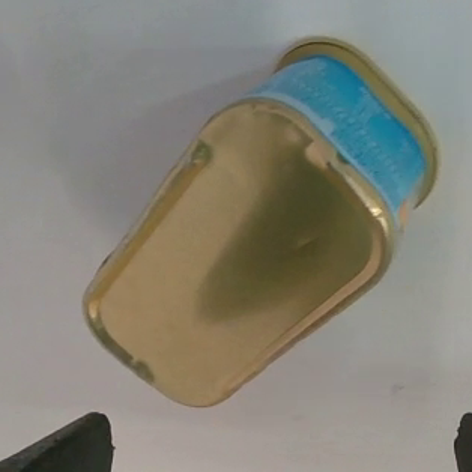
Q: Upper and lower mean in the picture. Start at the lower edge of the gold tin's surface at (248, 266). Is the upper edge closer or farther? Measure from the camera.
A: Closer.
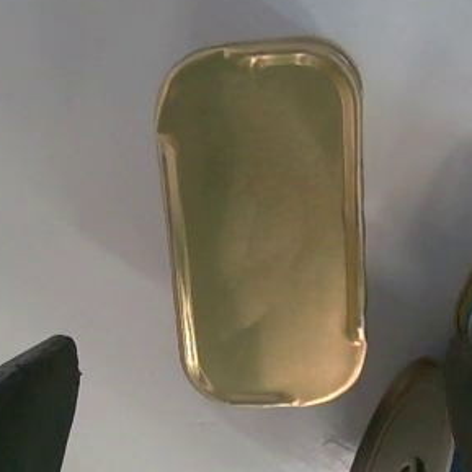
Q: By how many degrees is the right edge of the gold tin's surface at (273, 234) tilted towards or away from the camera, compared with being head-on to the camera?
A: 4 degrees towards.
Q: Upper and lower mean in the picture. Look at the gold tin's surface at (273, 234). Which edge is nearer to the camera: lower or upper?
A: Upper.
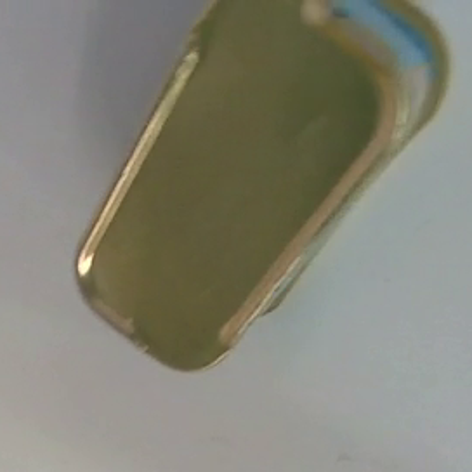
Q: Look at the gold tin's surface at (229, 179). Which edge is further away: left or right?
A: Left.
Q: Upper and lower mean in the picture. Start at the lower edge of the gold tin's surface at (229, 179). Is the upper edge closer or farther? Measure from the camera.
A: Closer.
